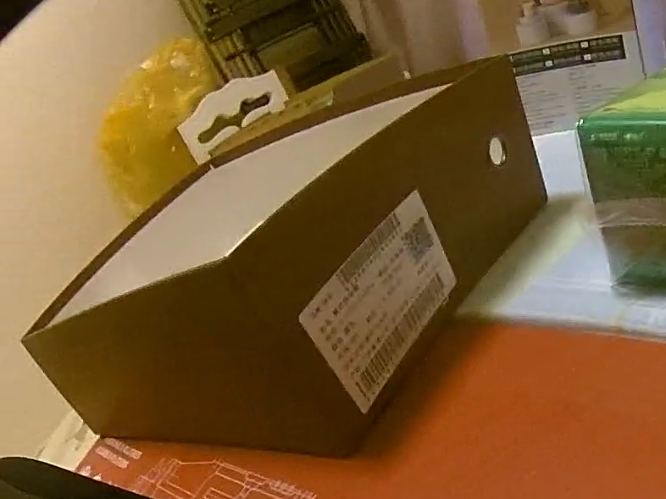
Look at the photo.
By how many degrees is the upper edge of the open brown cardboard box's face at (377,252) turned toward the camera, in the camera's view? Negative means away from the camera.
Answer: -6
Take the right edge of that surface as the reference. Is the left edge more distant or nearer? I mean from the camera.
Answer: Nearer
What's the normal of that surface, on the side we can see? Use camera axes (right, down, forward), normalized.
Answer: [0.68, -0.09, -0.73]
